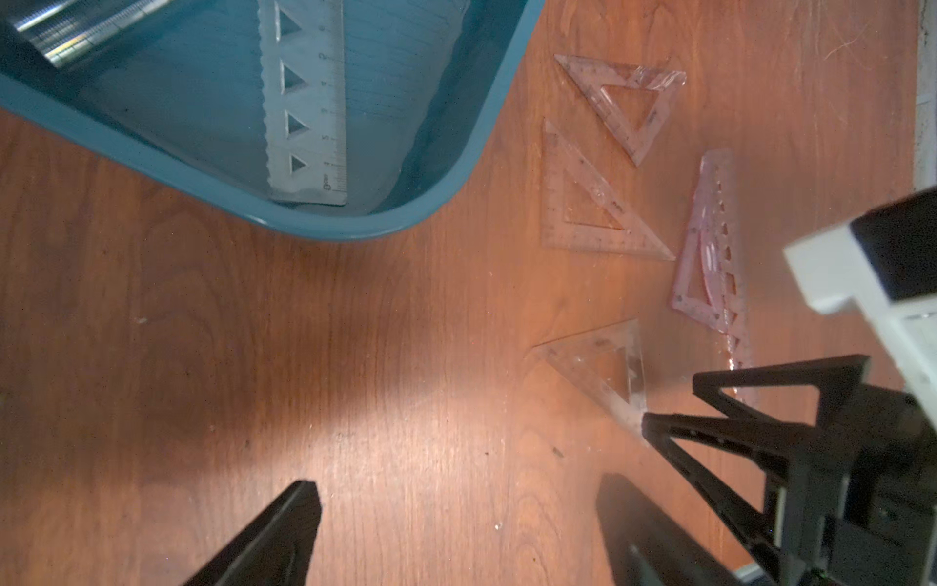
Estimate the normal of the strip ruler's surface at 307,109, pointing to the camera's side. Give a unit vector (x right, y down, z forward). (0.42, -0.02, -0.91)
